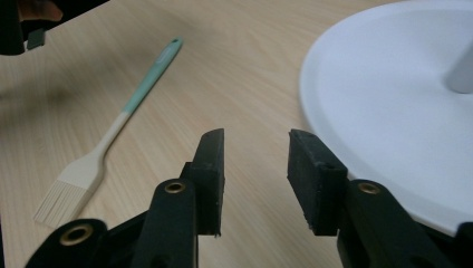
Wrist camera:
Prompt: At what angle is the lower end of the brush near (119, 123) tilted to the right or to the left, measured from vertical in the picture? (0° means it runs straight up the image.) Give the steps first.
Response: Ends: lower (48, 224); upper (180, 38)
Result: 35° to the left

